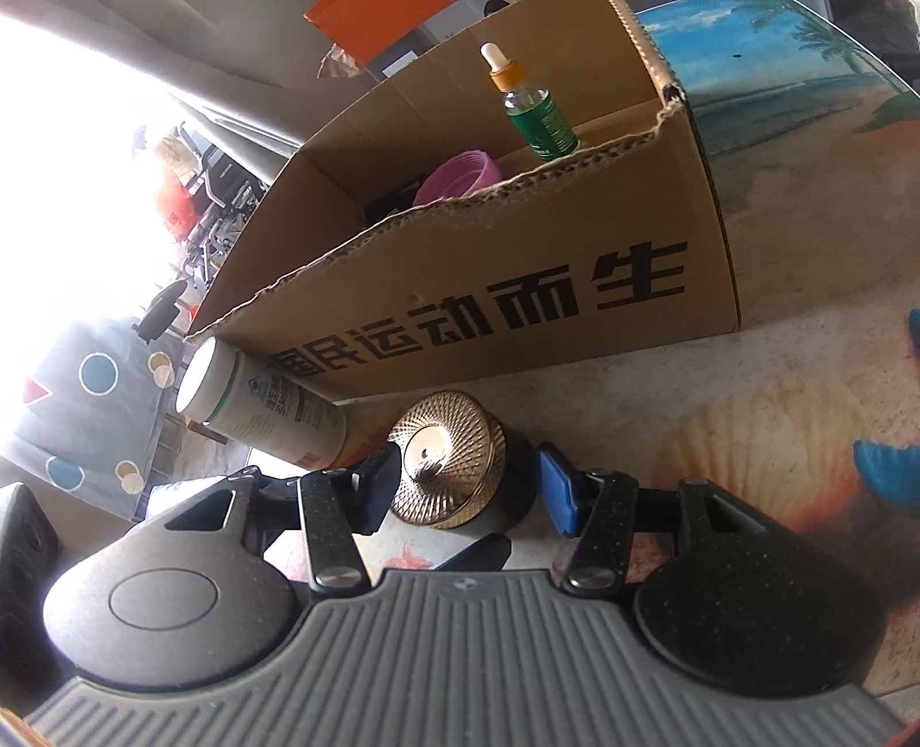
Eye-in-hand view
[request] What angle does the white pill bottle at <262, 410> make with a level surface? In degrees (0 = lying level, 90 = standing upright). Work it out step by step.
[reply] Ends: right <341, 448>; left <186, 369>
Axis, left to right (right, down, forward): x=0.61, y=0.44, z=0.66
Up: x=-0.58, y=-0.44, z=-0.69
Result: 88 degrees.
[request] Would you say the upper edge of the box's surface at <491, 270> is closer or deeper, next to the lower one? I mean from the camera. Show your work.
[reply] Normal (right, down, forward): x=-0.14, y=0.91, z=-0.39
Result: Closer.
